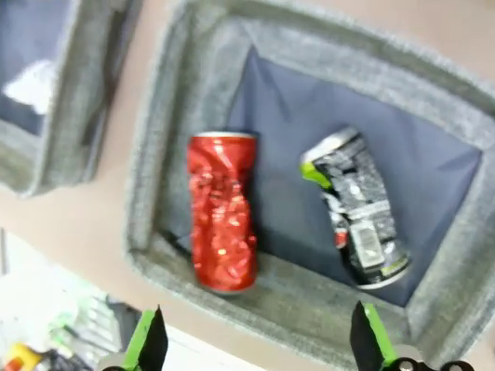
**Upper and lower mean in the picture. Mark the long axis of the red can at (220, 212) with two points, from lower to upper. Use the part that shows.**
(225, 292) and (216, 132)

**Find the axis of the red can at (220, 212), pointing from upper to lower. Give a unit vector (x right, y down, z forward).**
(0.03, 0.99, 0.16)

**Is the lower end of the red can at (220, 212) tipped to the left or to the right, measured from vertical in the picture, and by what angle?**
to the right by 3 degrees

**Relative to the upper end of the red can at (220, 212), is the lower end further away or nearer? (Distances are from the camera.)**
further away

